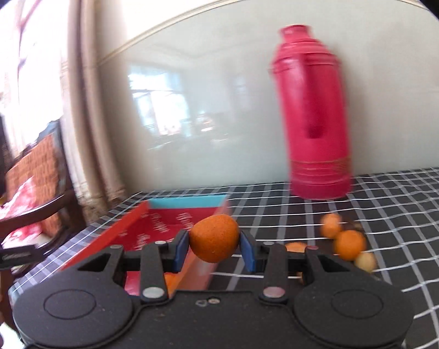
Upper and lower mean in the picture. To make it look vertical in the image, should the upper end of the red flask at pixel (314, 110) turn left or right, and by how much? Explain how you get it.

Ends: upper (292, 25); lower (322, 199)
Result: turn it right by 10°

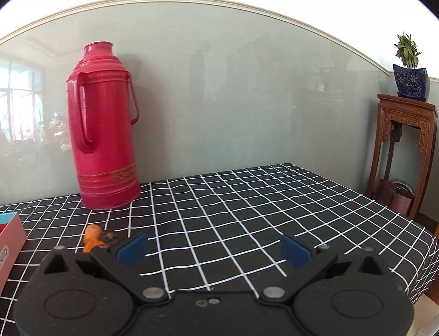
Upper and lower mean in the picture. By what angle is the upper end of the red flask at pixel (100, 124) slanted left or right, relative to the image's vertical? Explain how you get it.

Ends: upper (100, 41); lower (114, 207)
Result: left by 5°

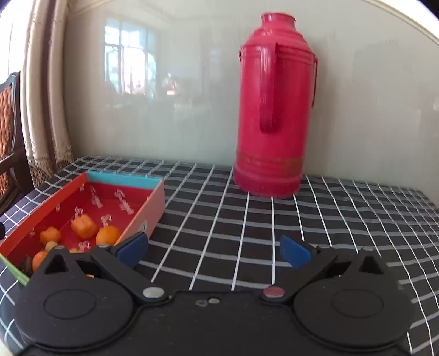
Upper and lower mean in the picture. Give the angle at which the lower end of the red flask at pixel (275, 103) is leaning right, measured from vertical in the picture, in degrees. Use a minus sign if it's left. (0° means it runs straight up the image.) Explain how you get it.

Ends: lower (261, 196); upper (280, 13)
Result: -6

